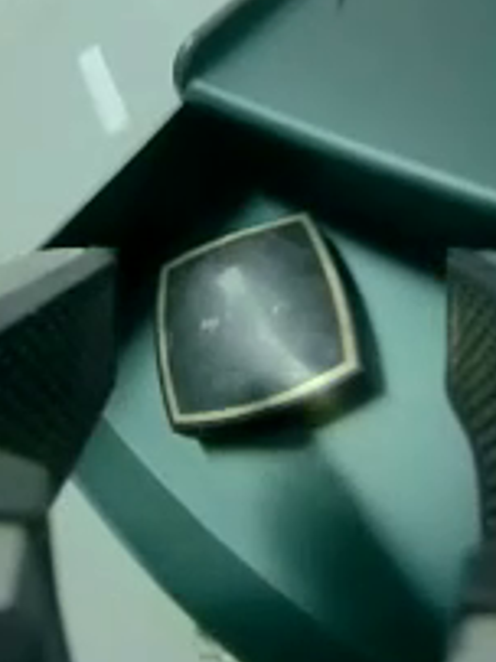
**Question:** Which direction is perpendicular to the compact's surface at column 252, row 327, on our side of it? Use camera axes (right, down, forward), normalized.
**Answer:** (-0.34, -0.32, -0.88)

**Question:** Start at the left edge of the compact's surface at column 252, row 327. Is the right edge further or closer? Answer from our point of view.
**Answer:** Closer.

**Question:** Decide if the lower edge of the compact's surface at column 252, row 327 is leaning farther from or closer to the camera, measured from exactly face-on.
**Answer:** Closer to the camera.

